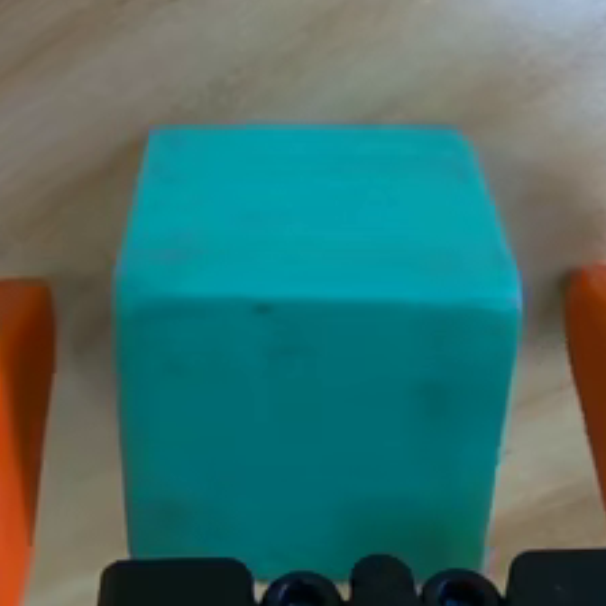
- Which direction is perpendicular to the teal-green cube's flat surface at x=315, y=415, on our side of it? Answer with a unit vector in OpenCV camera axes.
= (0.02, 0.48, -0.88)
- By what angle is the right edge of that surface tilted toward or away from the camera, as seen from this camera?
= 2 degrees away
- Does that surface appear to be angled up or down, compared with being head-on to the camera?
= Down
